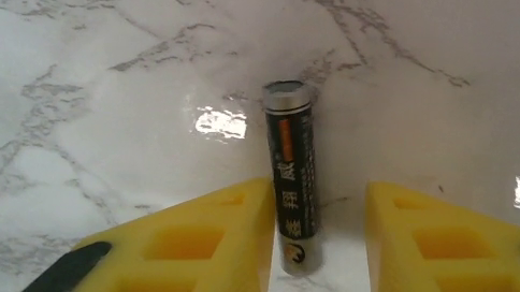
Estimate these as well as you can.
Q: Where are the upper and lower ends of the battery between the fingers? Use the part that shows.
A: [285, 80] and [301, 274]
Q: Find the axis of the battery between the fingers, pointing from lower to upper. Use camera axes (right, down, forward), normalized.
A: (-0.11, -0.88, -0.46)
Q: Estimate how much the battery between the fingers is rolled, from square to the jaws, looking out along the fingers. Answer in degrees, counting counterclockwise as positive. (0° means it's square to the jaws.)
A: 3
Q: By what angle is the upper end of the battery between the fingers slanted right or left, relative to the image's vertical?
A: 5° left
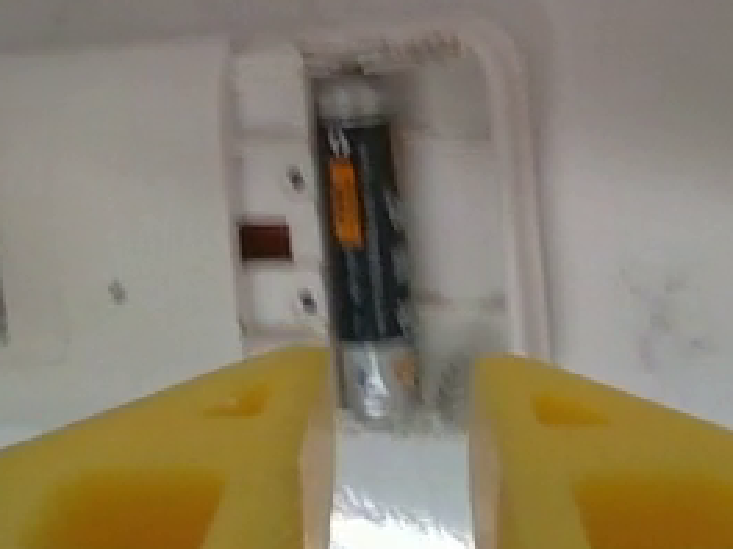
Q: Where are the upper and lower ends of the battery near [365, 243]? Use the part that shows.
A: [349, 73] and [382, 423]
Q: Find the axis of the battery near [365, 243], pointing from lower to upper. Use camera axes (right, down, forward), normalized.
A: (-0.10, -0.96, -0.24)
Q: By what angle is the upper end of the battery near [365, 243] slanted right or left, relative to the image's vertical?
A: 5° left
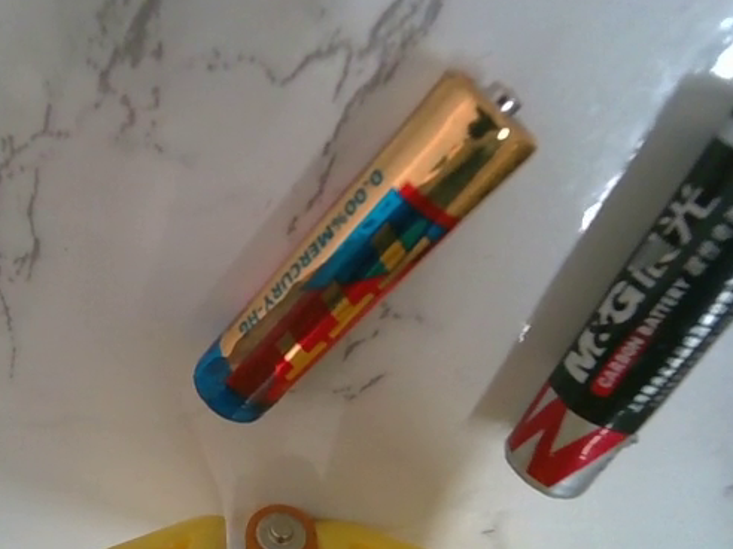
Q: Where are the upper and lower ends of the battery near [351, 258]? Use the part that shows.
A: [507, 89] and [213, 409]
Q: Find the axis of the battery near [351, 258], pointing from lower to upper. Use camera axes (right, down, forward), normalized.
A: (0.64, -0.68, -0.37)
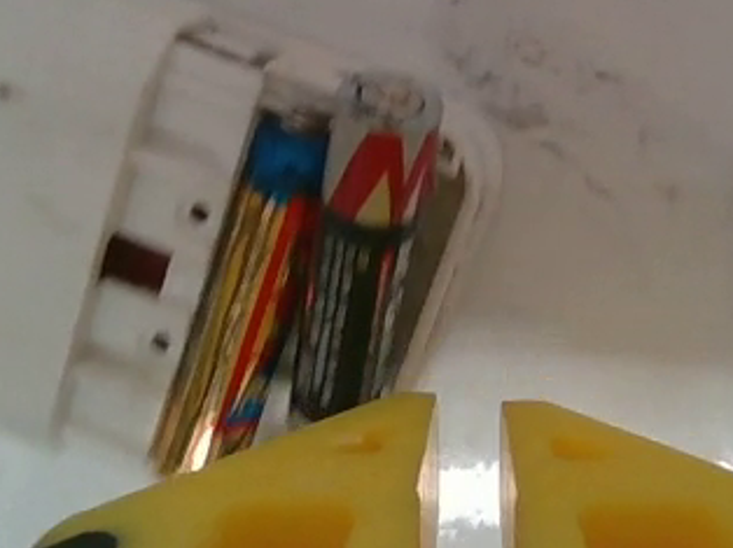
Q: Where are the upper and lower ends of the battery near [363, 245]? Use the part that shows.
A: [399, 74] and [324, 428]
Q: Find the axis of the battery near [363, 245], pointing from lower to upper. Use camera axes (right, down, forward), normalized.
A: (0.19, -0.89, -0.42)
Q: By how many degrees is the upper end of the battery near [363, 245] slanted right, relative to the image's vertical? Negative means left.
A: 12
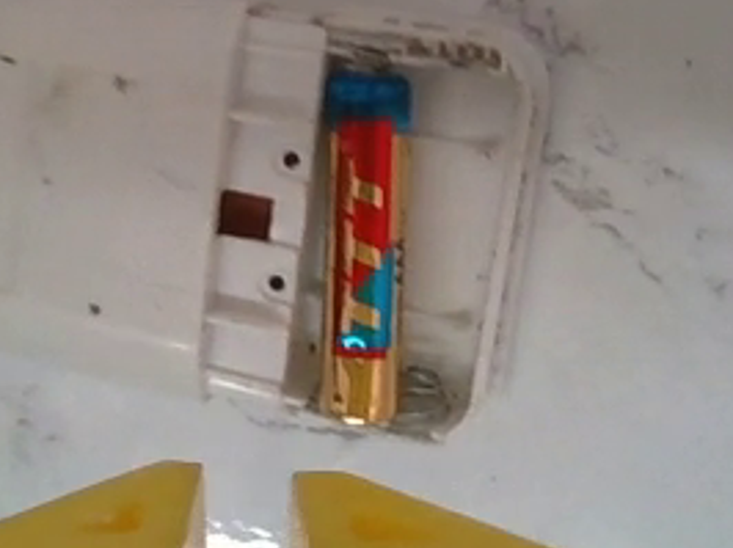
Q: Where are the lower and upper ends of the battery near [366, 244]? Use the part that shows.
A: [360, 421] and [372, 73]
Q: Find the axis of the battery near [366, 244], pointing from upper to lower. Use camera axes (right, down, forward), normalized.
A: (-0.04, 0.96, 0.26)
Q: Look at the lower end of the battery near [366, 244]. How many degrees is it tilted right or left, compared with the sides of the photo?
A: 2° left
